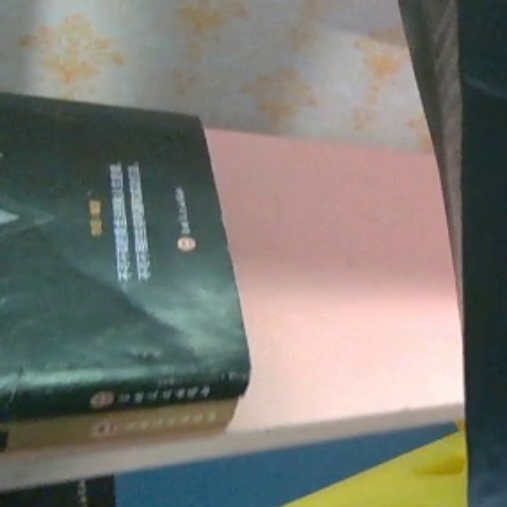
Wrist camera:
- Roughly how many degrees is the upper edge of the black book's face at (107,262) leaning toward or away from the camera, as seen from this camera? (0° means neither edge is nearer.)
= away by 43°
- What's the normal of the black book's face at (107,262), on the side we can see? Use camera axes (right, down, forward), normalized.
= (0.19, -0.69, -0.70)
